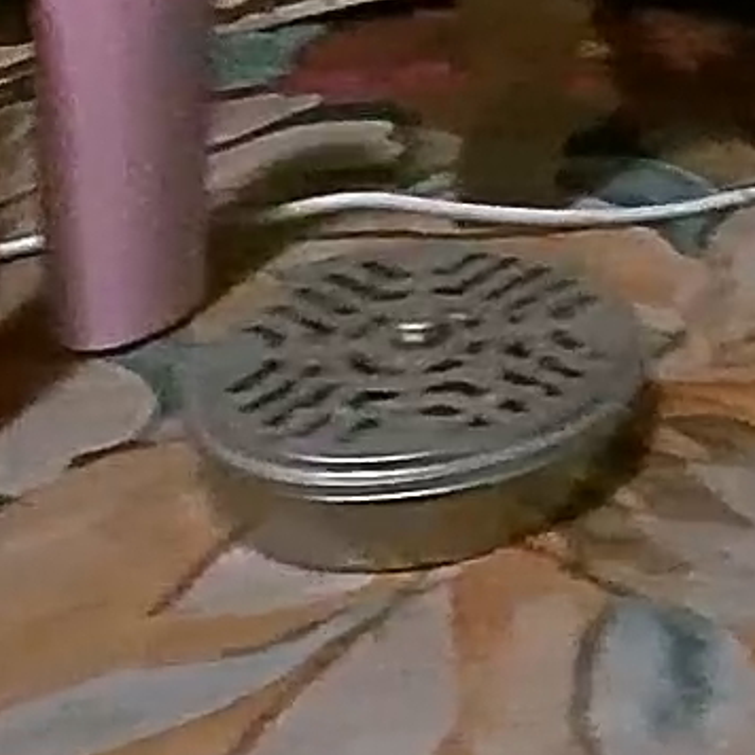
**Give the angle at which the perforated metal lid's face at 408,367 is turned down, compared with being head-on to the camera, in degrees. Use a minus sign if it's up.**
-58

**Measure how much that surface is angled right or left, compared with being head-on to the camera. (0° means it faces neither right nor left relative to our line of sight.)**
3° left

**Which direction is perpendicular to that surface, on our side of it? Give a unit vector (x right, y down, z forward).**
(-0.05, -0.84, -0.54)

